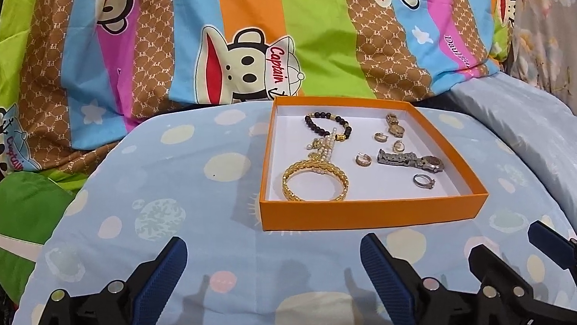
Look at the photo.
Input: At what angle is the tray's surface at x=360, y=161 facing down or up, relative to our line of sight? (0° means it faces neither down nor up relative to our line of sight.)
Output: Up by 54 deg.
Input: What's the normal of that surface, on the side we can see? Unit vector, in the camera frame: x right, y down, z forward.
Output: x=-0.01, y=-0.80, z=-0.61
